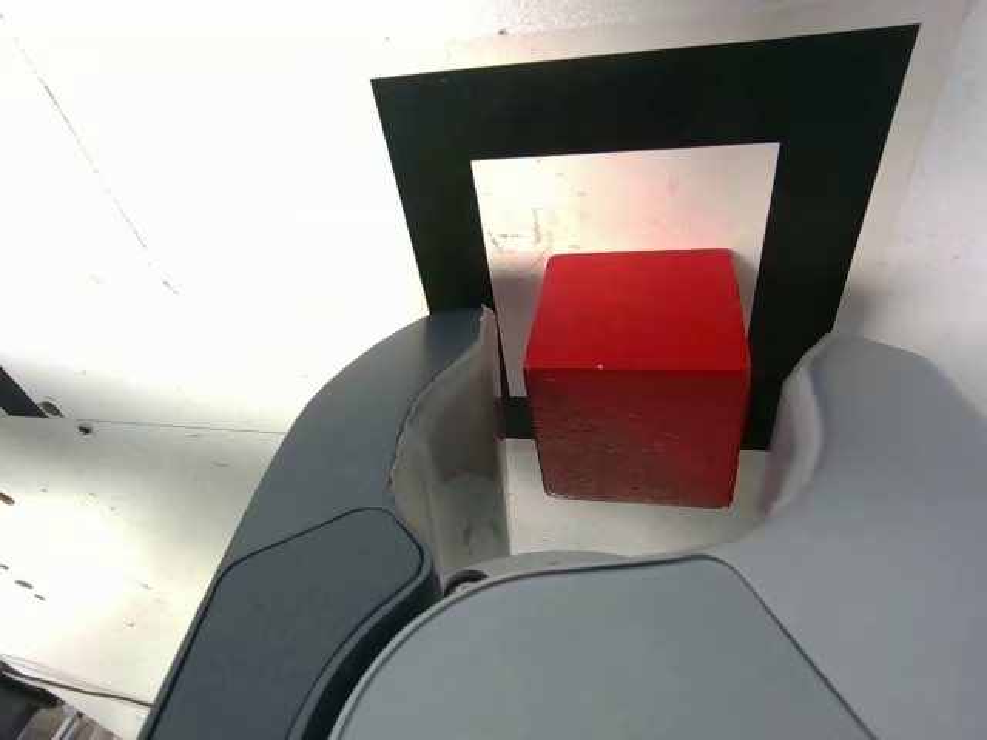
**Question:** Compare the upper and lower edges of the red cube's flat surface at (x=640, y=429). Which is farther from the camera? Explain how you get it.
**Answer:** Normal (right, down, forward): (-0.24, 0.57, -0.78)
Result: the lower edge

